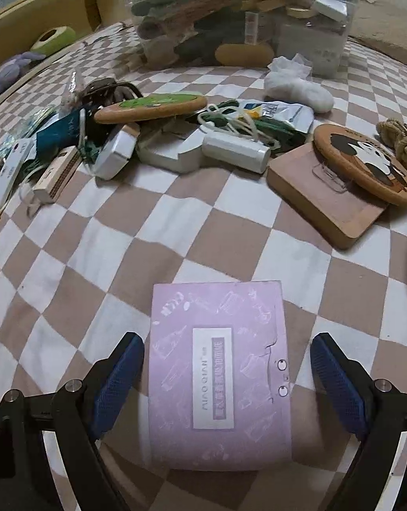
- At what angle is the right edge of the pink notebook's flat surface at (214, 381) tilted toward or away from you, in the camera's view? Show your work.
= Normal (right, down, forward): (-0.12, -0.47, -0.88)
Result: Toward by 5°.
